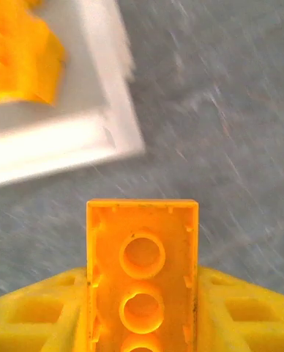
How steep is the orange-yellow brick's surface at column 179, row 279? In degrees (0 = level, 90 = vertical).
7 deg.

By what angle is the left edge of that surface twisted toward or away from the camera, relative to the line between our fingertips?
Away from the camera by 3 deg.

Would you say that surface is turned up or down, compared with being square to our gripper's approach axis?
Up.

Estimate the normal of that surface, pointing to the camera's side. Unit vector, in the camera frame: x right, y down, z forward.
x=-0.06, y=-0.02, z=-1.00

